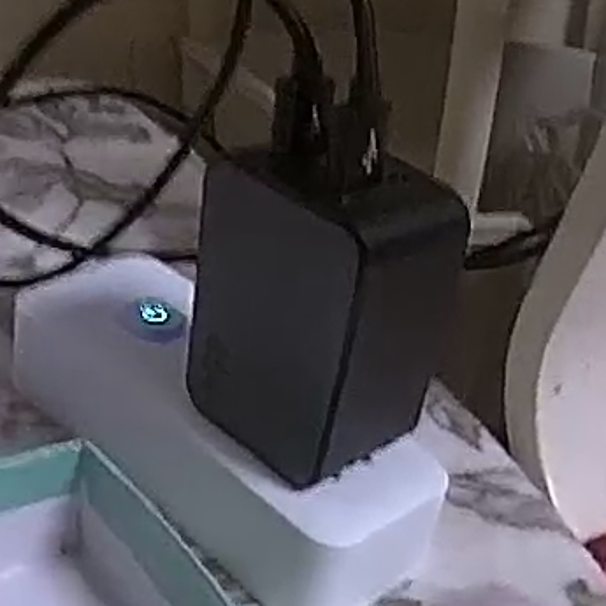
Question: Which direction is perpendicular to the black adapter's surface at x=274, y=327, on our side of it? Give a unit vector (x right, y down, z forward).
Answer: [-0.63, 0.31, -0.71]

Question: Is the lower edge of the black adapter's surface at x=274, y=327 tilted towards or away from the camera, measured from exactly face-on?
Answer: Away from the camera.

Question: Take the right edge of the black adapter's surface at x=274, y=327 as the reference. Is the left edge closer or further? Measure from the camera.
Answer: Further.

